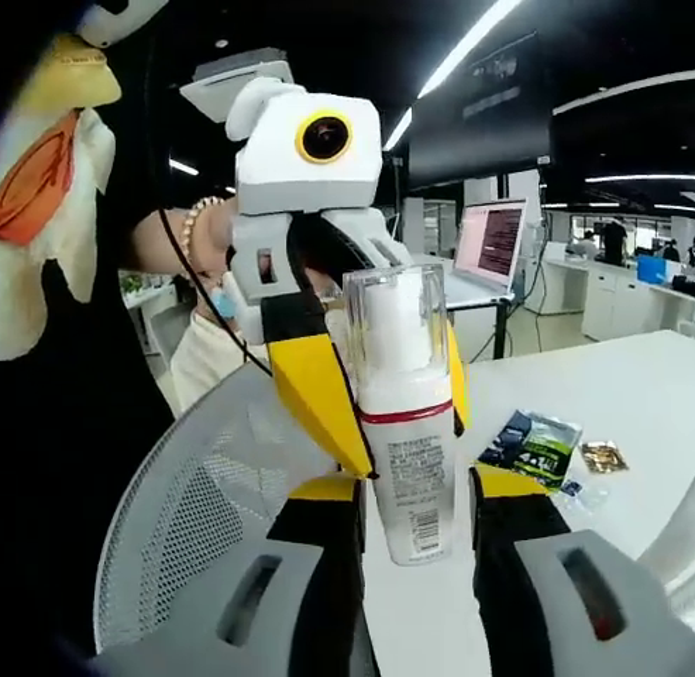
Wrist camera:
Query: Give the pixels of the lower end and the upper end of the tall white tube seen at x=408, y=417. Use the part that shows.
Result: x=420, y=564 and x=399, y=267
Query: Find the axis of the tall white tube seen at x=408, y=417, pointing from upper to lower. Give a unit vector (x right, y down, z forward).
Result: x=0.10, y=0.98, z=0.17
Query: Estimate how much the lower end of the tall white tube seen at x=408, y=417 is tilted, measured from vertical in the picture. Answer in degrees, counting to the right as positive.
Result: 4
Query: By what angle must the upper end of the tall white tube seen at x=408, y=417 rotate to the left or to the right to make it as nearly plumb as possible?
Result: turn it 1° right
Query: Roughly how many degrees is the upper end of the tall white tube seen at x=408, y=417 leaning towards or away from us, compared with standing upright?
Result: 8° away
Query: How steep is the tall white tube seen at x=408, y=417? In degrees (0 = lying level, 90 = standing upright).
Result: 82°
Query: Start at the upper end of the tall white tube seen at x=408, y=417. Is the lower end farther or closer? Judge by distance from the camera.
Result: farther
